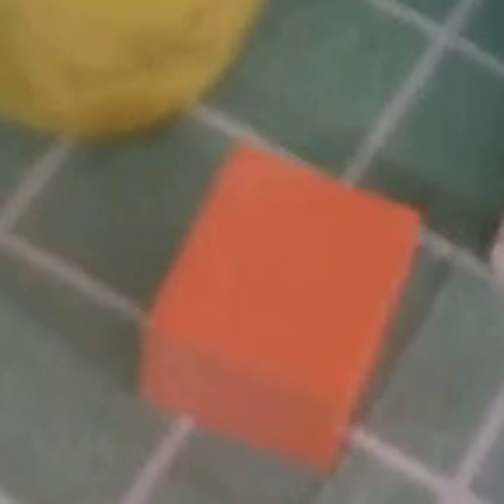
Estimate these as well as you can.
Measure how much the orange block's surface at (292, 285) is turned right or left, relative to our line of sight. 7 degrees right
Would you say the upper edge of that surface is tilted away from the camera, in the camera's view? yep
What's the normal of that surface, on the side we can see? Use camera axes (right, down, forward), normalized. x=0.10, y=-0.35, z=-0.93
